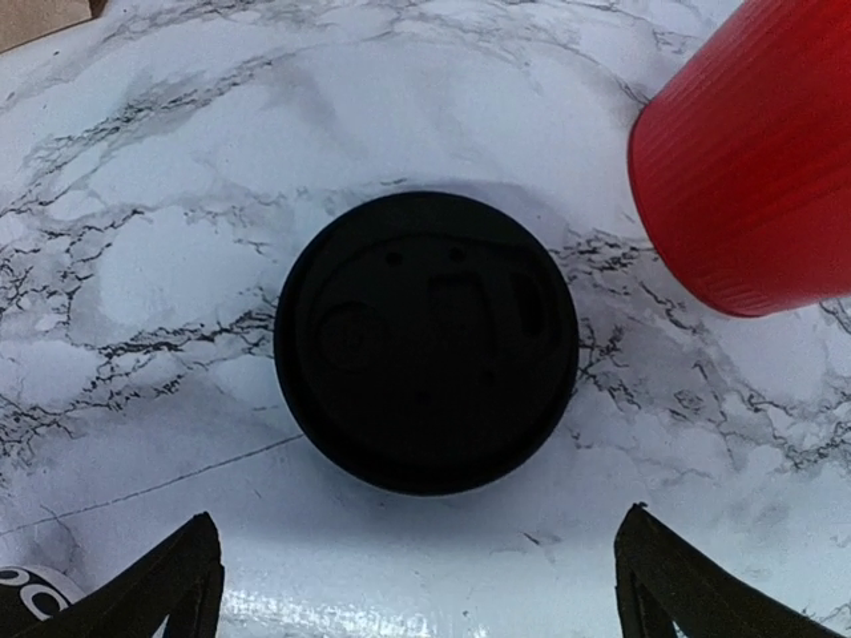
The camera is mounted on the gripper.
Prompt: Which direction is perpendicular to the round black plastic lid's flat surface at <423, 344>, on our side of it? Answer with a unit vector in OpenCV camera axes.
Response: [0.02, -0.18, -0.98]

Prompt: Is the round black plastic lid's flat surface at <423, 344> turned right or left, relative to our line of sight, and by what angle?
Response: right by 1 degree

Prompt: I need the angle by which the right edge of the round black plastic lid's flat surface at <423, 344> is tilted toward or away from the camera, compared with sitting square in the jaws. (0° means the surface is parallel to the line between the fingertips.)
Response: 0 degrees

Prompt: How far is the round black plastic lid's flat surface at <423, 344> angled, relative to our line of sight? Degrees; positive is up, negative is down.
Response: 7

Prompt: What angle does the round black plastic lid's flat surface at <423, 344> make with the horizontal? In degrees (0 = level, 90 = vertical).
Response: 5 degrees

